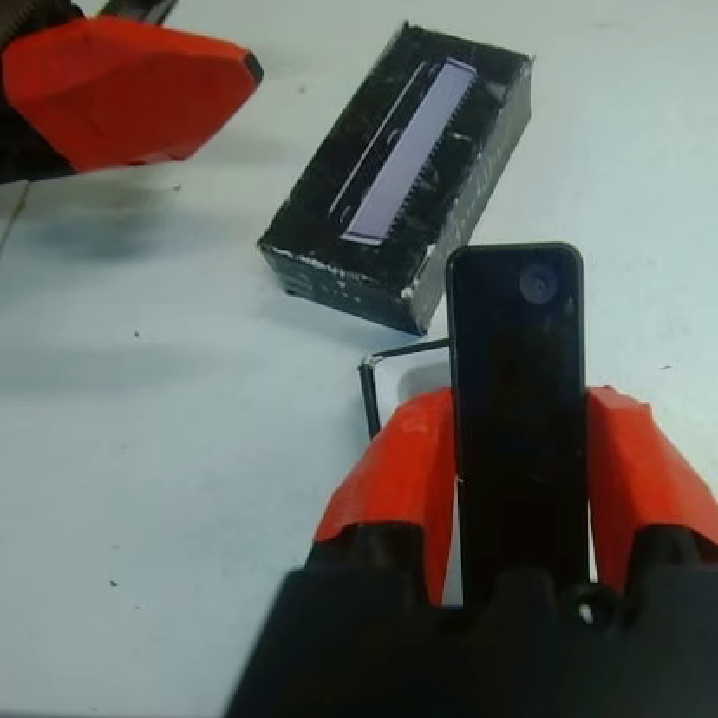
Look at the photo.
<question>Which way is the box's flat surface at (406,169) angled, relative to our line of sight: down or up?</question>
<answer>up</answer>
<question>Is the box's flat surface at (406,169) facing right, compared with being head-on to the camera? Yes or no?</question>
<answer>no</answer>
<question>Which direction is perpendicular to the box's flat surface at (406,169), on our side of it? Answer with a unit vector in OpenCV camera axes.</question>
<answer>(-0.25, -0.43, -0.87)</answer>
